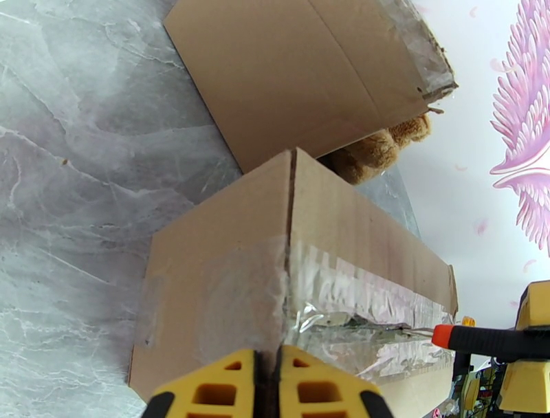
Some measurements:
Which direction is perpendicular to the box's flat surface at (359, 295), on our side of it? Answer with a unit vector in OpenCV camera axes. x=0.65, y=-0.24, z=-0.72
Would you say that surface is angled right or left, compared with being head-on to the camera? Right.
